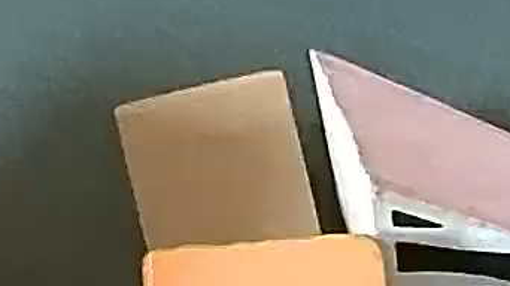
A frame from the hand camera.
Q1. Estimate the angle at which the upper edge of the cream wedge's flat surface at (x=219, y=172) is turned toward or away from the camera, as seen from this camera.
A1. 0°

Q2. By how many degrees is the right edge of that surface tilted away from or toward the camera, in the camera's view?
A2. 4° toward

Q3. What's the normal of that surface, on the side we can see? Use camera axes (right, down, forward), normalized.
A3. (-0.03, -0.03, -1.00)

